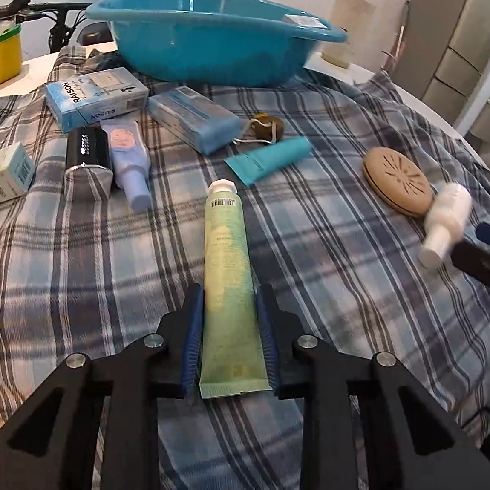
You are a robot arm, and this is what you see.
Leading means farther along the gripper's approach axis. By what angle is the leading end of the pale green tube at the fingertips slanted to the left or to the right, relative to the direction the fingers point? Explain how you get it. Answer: Ends: upper <222, 180>; lower <236, 397>
Axis, lower to upper (right, down, forward): (-0.09, -0.81, 0.58)
Fingers: (-0.07, -0.34, 0.94)
Result: to the left by 4°
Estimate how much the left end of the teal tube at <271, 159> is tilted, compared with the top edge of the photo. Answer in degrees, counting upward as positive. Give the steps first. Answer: Ends: left <231, 176>; right <310, 142>
Result: -23
